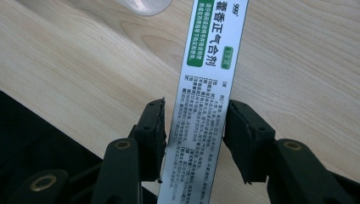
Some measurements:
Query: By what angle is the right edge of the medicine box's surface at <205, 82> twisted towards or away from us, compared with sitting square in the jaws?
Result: 7 deg towards us
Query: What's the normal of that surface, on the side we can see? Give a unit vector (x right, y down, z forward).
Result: x=-0.11, y=0.09, z=-0.99
